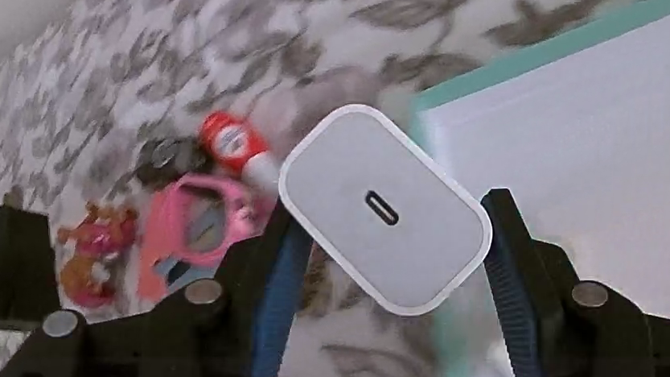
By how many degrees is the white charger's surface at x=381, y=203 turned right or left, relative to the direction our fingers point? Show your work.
Normal (right, down, forward): (-0.22, -0.02, -0.97)
Fingers: (0.10, -0.48, 0.87)
Result: 8 degrees left
